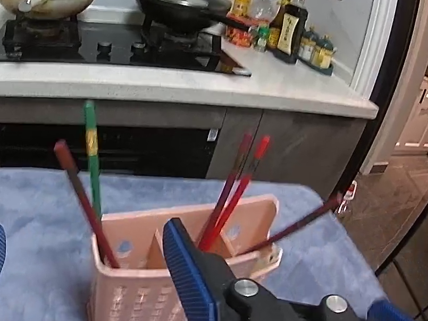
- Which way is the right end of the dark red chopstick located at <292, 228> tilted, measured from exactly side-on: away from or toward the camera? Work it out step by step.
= Ends: right <343, 196>; left <239, 256>
Axis, left to right (right, down, forward): x=0.64, y=-0.53, z=-0.55
Result: toward
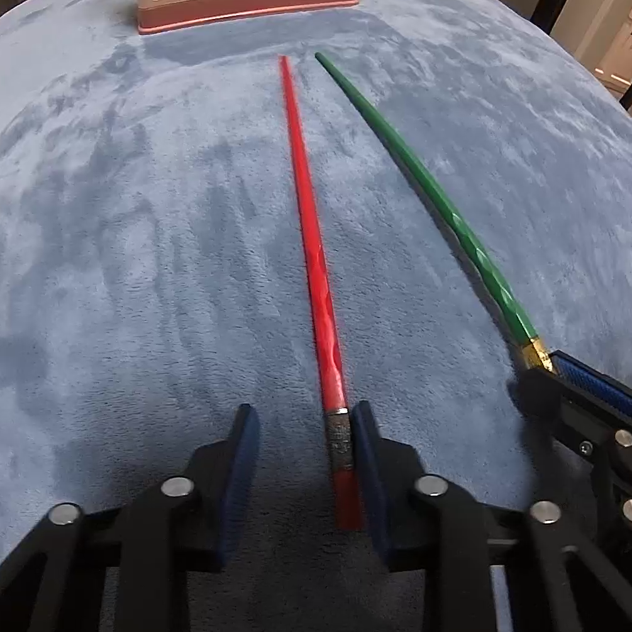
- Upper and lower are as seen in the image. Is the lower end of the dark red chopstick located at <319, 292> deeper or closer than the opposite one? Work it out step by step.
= Ends: lower <350, 530>; upper <283, 56>
Axis, upper to lower (right, down, forward): x=0.12, y=0.92, z=-0.36
Result: closer
